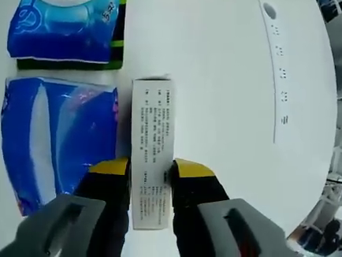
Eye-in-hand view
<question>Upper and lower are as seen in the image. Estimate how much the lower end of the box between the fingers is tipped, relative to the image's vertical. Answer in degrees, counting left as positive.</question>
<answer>0</answer>
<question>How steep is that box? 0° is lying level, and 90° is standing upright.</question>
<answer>16 degrees</answer>
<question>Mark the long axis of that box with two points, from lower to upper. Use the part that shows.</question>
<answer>151,229 and 152,79</answer>
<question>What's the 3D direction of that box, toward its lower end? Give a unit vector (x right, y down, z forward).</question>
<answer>x=0.03, y=0.99, z=-0.13</answer>
